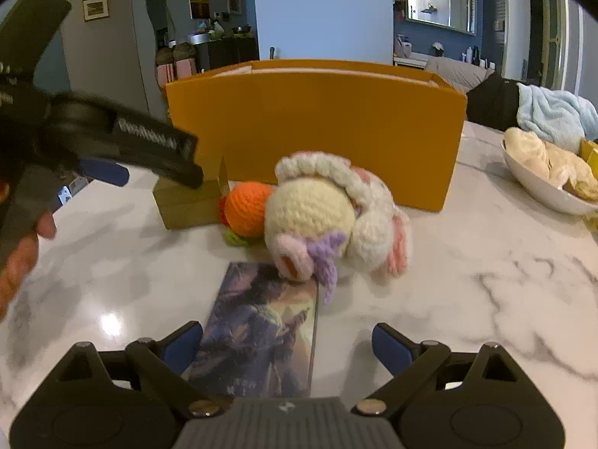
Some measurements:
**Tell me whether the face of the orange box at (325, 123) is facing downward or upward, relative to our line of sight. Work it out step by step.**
Normal (right, down, forward): (-0.27, 0.58, -0.77)
Result: down

